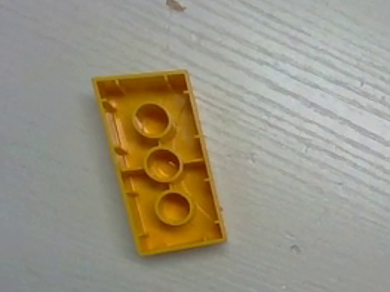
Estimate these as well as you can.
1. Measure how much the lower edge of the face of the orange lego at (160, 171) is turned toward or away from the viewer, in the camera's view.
3° toward
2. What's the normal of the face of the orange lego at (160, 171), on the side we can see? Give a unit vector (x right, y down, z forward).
[0.01, -0.09, -1.00]
